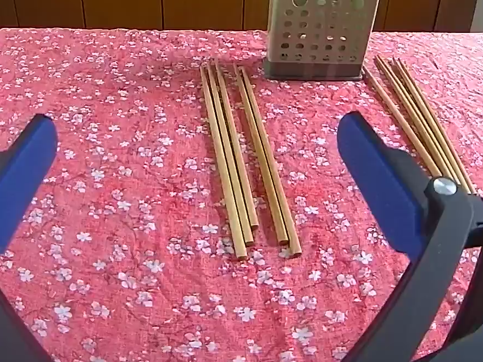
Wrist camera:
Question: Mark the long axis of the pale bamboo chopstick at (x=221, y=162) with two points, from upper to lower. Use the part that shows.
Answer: (x=201, y=65) and (x=241, y=258)

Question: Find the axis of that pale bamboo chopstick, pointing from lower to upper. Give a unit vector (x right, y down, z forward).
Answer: [-0.19, -0.74, 0.64]

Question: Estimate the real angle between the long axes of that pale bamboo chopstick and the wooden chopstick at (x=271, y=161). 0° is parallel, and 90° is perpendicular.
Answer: 3°

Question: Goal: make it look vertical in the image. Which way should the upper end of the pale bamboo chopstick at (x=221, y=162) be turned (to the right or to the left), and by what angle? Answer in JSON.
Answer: {"turn": "right", "degrees": 12}

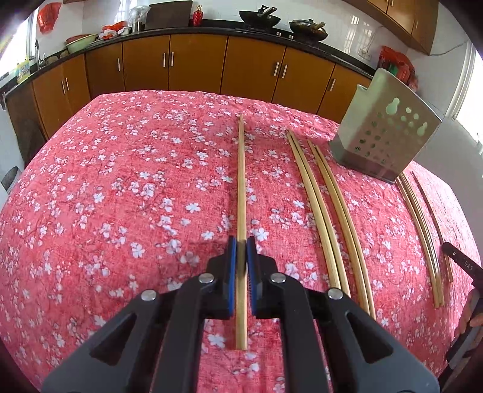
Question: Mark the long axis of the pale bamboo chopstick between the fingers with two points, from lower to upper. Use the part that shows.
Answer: (x=241, y=349) and (x=241, y=113)

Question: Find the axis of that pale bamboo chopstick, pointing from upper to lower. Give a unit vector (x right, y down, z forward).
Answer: [0.00, 0.78, -0.63]

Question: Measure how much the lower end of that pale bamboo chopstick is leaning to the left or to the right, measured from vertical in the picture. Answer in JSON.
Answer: {"direction": "none", "degrees": 0}

